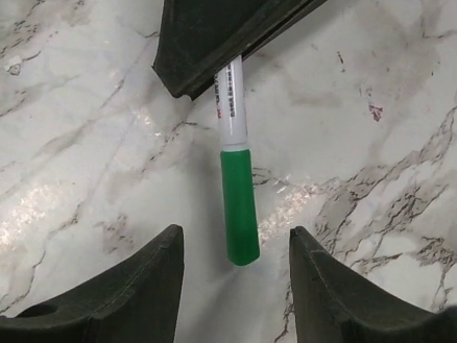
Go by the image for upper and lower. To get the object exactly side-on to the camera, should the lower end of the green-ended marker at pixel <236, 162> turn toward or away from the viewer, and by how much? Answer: turn it 5 degrees toward the viewer
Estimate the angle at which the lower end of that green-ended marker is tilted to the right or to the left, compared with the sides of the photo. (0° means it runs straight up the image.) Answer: 5 degrees right
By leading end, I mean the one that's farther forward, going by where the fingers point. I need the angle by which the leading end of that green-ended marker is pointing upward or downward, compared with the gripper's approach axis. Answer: 48 degrees up
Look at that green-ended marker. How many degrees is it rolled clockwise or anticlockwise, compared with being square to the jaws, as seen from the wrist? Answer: 5 degrees anticlockwise
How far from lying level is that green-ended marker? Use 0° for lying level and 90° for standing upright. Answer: 9 degrees
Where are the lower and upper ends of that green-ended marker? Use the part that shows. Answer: <244, 265> and <228, 57>
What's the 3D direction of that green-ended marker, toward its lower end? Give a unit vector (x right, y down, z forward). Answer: x=0.08, y=0.99, z=0.11
